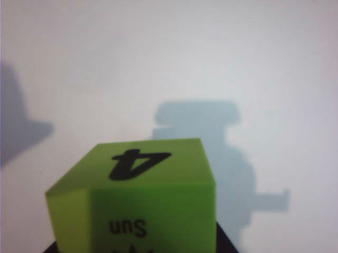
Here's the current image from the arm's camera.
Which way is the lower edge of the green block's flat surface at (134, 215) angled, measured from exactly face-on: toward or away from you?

Away.

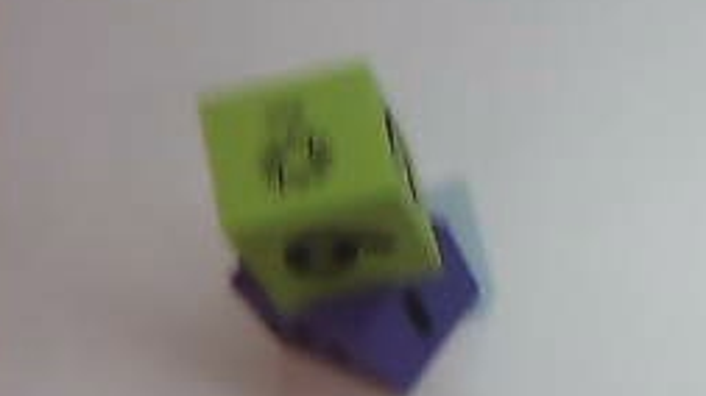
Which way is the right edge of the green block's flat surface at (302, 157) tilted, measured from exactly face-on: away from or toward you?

Toward.

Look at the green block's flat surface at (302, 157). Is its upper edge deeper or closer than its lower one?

Deeper.

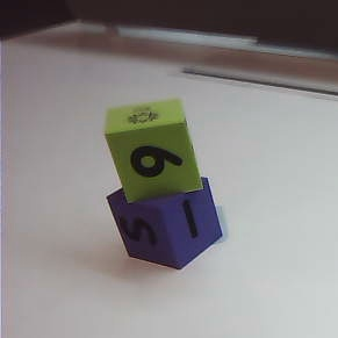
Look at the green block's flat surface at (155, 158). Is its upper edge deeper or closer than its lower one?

Closer.

